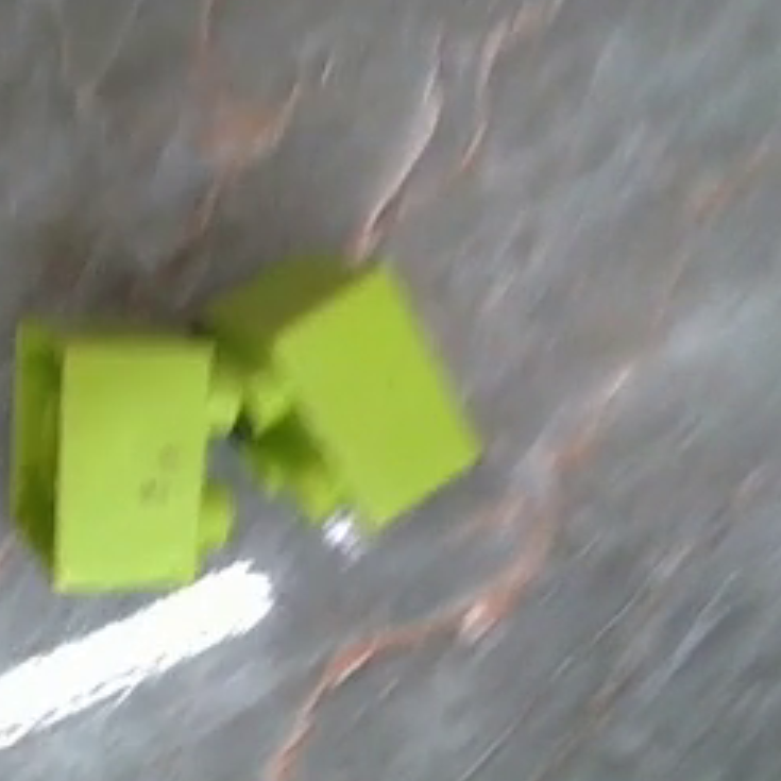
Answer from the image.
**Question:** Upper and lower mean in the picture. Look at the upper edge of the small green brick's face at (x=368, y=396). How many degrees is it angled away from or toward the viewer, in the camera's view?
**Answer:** toward by 10 degrees

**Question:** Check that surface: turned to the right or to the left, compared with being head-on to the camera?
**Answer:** right

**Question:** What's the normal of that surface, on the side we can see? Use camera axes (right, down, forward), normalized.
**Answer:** (0.47, 0.15, -0.87)

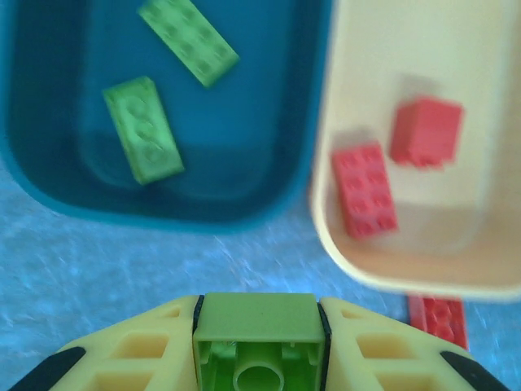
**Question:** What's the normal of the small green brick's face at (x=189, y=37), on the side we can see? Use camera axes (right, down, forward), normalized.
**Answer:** (0.04, 0.08, -1.00)

